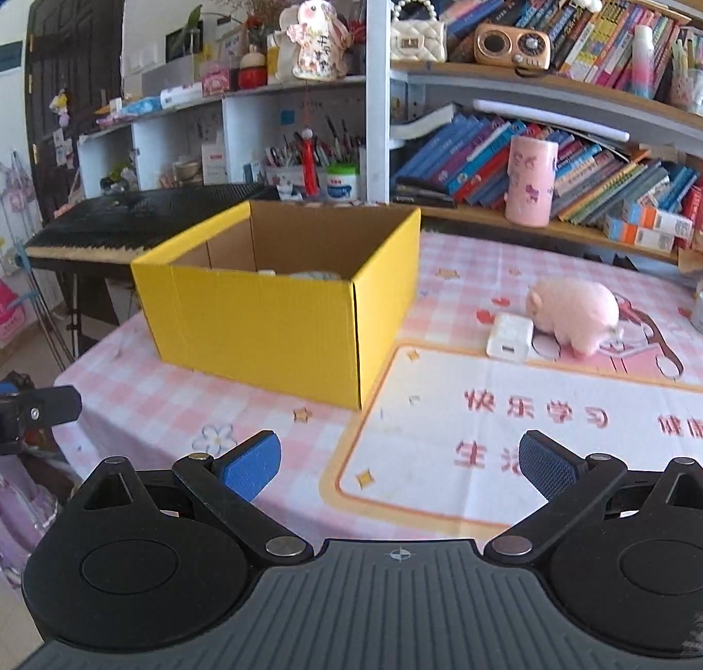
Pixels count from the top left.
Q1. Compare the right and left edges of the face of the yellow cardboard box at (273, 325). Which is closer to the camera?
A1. Right.

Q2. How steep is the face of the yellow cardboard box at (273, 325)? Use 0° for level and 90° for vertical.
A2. 89 degrees.

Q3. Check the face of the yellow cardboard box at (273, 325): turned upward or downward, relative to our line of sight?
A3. Down.

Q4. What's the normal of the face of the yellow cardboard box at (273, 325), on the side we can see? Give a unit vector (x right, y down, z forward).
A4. x=-0.34, y=0.54, z=-0.77

